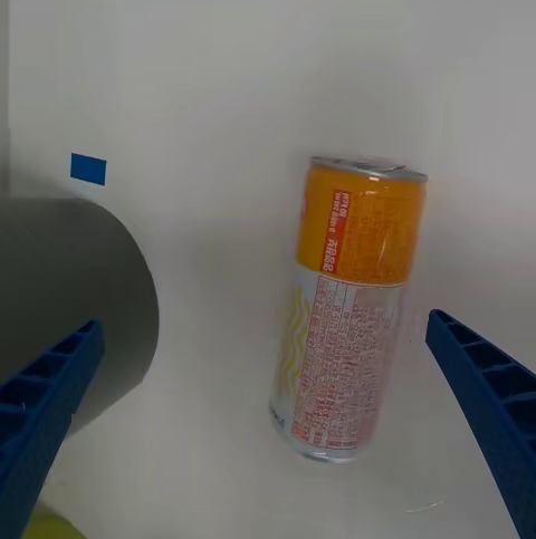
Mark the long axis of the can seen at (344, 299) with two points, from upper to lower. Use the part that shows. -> (373, 157) and (312, 458)
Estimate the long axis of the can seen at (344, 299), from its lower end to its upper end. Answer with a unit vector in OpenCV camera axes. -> [0.16, -0.94, -0.31]
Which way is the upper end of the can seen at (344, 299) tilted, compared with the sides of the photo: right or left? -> right
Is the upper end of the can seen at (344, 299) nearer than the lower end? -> yes
